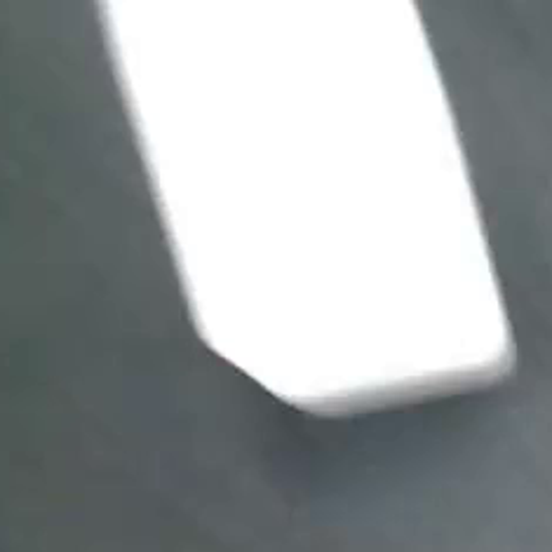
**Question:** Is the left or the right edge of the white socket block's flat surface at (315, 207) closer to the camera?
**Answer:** right

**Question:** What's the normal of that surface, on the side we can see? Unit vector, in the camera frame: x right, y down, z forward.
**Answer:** (-0.24, -0.05, -0.97)

